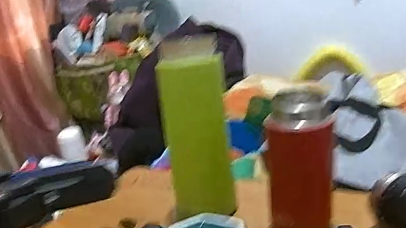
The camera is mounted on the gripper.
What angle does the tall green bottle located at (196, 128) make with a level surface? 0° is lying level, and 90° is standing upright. 88°
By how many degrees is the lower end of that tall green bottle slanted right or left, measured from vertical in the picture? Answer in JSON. {"direction": "right", "degrees": 7}
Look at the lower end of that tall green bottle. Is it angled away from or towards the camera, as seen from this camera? Away
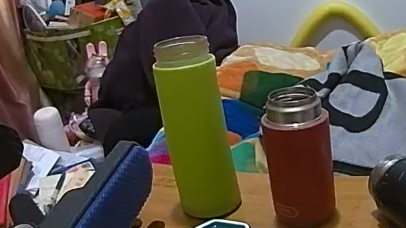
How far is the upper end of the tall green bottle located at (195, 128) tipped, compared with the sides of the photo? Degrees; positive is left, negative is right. 10
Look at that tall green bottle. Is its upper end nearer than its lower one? Yes
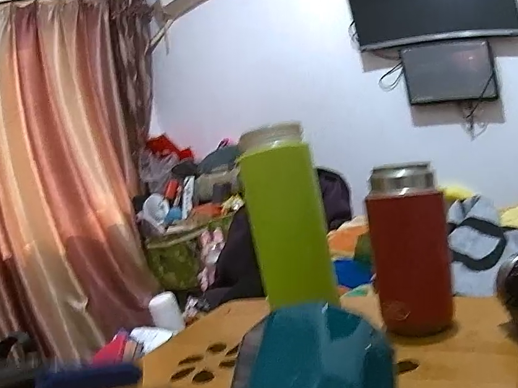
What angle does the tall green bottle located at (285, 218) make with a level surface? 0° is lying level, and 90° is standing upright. 88°
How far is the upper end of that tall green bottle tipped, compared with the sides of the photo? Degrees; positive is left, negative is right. 13
